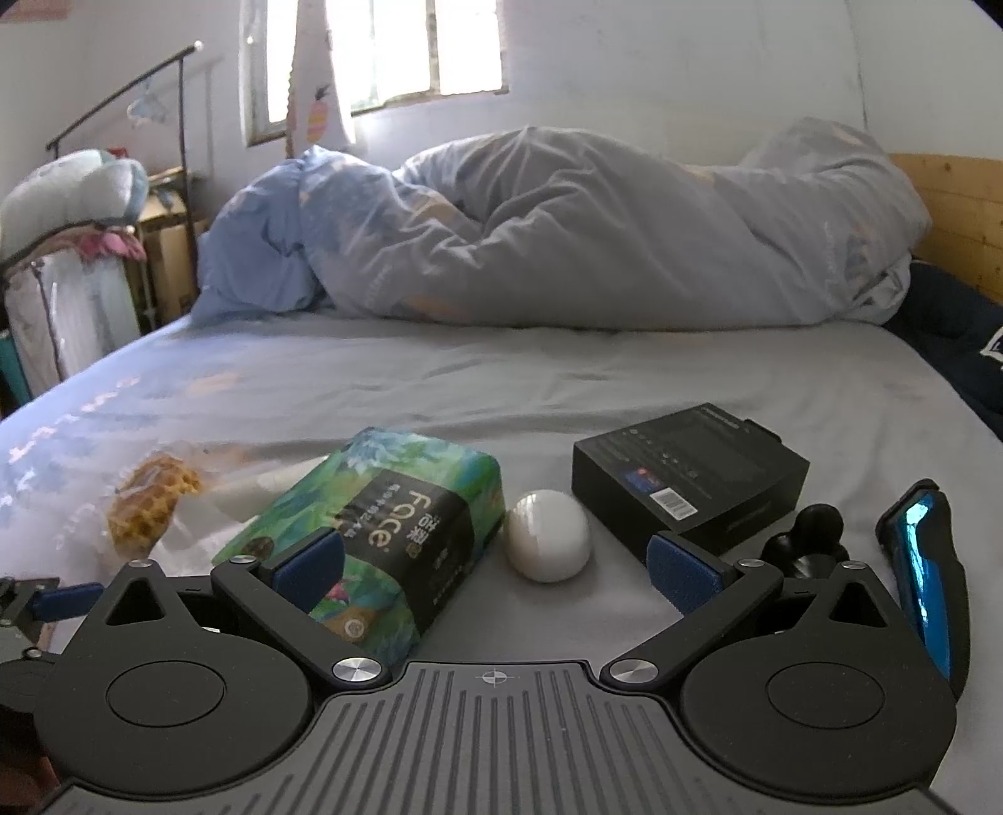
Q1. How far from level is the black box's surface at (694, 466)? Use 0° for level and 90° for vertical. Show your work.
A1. Normal (right, down, forward): x=-0.06, y=-0.89, z=-0.45
Up: x=-0.05, y=-0.90, z=-0.44
Result: 1 degree

